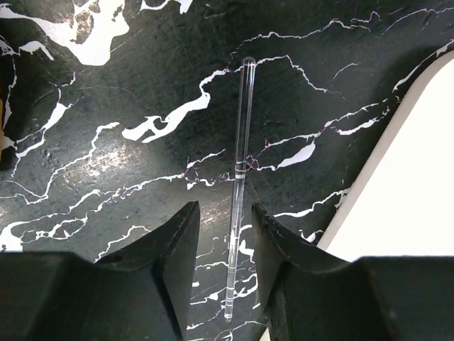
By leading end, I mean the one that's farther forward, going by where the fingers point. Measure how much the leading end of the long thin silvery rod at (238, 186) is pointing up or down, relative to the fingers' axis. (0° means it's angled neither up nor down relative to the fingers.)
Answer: 65 degrees up
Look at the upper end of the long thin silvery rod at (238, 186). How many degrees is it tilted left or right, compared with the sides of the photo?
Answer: 5 degrees right
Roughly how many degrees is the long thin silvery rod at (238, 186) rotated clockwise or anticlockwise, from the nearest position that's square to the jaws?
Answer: 3 degrees clockwise
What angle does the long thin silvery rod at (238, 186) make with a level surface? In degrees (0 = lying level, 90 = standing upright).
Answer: 0 degrees
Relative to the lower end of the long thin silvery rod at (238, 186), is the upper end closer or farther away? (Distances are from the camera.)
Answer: Closer
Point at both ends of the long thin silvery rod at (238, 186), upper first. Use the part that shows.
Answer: (249, 57) and (227, 321)
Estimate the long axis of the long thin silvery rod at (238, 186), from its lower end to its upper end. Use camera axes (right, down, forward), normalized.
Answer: [0.05, -0.91, -0.41]
